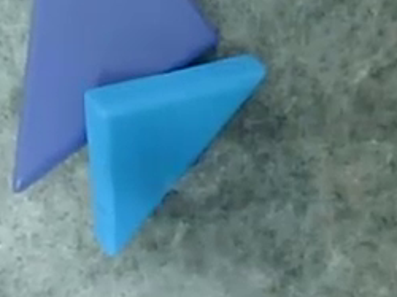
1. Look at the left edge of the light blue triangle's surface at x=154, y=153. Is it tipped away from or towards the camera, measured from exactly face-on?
towards
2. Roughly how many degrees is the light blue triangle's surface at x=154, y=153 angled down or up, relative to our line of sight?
31 degrees down
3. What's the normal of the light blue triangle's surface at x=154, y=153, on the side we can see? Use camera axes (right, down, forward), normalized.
x=0.46, y=0.47, z=-0.75
